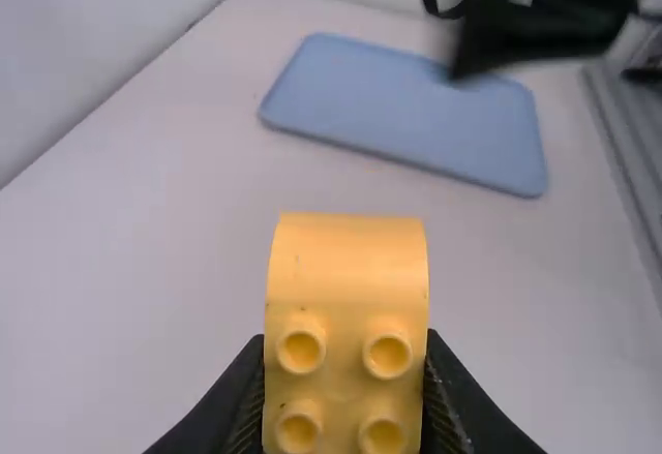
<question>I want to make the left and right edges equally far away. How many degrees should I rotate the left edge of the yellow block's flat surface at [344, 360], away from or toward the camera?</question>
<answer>Turn it 2° away from the camera</answer>
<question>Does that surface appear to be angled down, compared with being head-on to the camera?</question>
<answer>Yes</answer>
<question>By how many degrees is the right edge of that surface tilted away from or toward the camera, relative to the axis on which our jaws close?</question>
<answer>1° away from the camera</answer>
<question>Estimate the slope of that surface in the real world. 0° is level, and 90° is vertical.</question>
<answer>44°</answer>
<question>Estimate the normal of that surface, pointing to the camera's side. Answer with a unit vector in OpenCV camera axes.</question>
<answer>x=-0.01, y=0.07, z=-1.00</answer>
